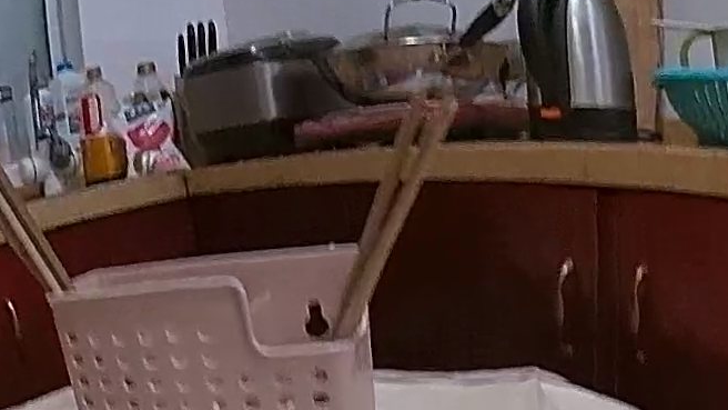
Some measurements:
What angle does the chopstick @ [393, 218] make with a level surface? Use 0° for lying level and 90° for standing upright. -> 56°
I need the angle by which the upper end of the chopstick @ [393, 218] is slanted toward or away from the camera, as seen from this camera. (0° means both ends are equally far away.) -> 26° toward the camera
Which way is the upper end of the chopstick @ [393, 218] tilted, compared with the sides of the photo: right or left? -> right
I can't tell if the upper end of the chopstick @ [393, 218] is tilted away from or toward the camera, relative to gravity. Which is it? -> toward the camera
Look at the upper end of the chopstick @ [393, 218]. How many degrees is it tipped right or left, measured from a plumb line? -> 29° right
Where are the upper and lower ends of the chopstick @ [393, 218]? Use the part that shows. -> [452, 99] and [336, 339]
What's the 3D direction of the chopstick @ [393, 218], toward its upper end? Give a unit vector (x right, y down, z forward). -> (0.36, -0.83, -0.42)
